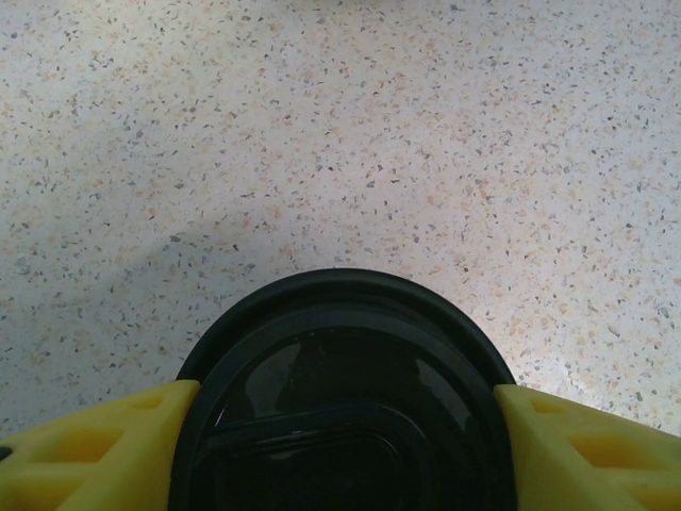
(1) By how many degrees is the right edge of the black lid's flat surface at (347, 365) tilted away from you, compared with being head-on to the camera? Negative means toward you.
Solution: 0
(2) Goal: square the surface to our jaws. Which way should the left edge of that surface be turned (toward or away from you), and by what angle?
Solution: Turn it 1° away from me
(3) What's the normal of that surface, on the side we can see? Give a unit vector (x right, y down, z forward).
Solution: [-0.01, -0.07, -1.00]
